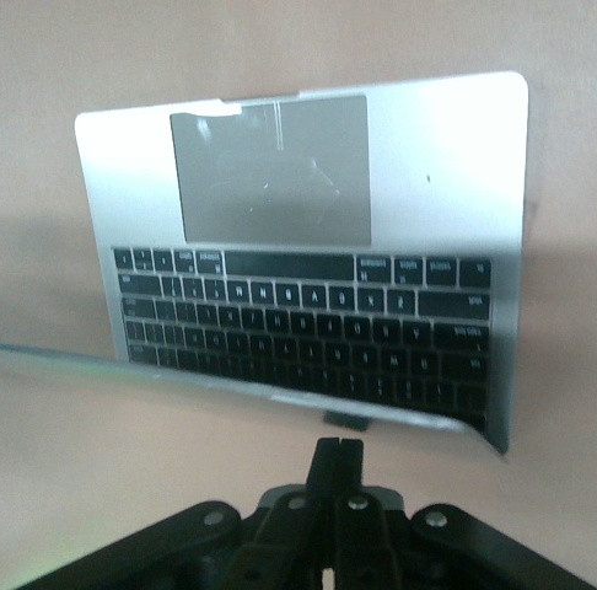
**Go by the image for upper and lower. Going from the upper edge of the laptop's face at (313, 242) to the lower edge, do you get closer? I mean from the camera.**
nope

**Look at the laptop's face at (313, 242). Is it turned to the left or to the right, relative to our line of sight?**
left

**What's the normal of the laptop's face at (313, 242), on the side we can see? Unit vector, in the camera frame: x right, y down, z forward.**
(-0.48, 0.24, -0.84)

